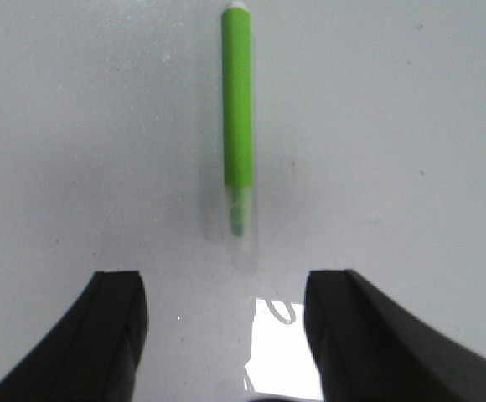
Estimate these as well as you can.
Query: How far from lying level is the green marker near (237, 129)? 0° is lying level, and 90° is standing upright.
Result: 3°
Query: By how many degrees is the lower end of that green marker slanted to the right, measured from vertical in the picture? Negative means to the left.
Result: 1
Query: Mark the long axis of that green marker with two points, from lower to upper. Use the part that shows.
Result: (239, 245) and (234, 1)
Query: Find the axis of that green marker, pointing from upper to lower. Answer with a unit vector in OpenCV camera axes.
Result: [0.02, 1.00, 0.02]
